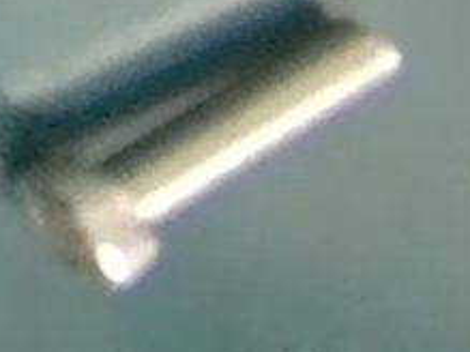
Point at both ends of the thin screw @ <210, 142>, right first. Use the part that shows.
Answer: <380, 35> and <50, 244>
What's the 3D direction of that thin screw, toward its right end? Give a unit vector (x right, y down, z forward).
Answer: (0.59, -0.50, 0.63)
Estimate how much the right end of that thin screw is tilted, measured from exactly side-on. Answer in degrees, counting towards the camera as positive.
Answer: -40
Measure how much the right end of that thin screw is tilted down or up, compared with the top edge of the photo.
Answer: 32° up
